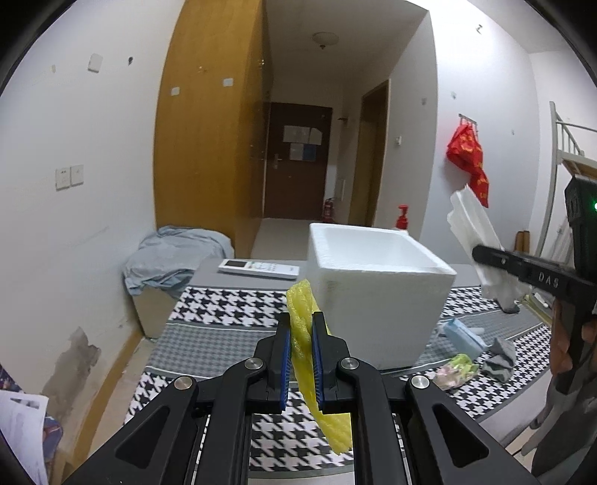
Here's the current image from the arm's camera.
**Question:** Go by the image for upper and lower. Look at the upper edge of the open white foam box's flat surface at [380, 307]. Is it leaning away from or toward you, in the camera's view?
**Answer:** toward

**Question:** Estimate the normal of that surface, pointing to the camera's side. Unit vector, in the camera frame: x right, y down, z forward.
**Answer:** x=0.02, y=0.32, z=-0.95

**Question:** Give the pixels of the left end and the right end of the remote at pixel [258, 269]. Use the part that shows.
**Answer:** [218, 264] and [299, 273]

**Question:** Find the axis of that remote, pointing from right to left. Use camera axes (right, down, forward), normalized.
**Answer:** x=-0.99, y=-0.11, z=0.04

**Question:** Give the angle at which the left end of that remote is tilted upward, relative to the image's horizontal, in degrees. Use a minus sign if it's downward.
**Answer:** 7

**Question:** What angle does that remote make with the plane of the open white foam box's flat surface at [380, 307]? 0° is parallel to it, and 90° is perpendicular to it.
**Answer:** 5°

